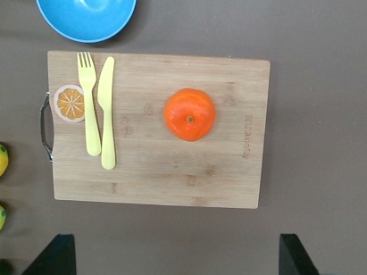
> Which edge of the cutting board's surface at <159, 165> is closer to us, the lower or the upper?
Upper
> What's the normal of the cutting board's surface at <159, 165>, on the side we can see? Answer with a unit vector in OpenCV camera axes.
x=-0.04, y=0.27, z=-0.96
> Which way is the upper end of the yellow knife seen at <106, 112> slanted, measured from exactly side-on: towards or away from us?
Towards
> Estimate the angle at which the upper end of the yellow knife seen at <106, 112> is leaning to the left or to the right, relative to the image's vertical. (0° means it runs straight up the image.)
Left by 2 degrees
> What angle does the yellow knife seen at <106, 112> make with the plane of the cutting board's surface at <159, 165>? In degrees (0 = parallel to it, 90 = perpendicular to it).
1 degree
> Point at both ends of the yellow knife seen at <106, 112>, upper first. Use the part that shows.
<105, 56> and <108, 169>
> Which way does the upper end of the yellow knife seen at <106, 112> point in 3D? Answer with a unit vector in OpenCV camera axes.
x=0.00, y=-0.97, z=-0.25
